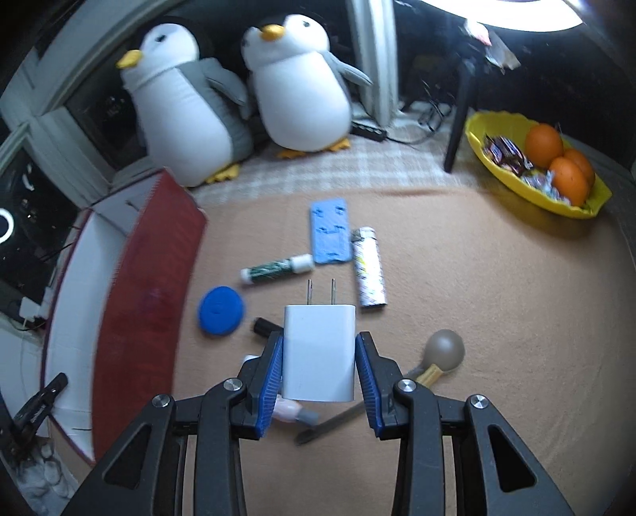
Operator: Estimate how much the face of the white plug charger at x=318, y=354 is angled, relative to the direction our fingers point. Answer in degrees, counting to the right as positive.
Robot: -7
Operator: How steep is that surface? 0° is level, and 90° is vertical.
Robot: 9°
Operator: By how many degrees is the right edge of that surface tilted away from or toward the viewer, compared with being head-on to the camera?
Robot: toward the viewer by 6°
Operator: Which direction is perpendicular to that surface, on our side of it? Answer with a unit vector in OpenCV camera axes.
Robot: [-0.11, -0.37, -0.92]
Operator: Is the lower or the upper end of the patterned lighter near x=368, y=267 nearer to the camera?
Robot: the lower end
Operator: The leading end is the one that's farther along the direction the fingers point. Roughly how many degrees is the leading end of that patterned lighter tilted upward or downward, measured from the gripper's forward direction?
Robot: upward by 47°
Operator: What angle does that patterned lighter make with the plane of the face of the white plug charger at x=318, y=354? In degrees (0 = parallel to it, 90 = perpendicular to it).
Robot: 10°
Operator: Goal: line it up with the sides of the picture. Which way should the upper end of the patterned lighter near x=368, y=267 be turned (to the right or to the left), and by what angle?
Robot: turn it to the right by 9°
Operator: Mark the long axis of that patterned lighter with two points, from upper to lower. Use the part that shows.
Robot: x=361, y=227 and x=374, y=308
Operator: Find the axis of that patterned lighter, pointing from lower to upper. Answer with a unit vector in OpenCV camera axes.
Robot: [-0.04, -0.85, 0.53]
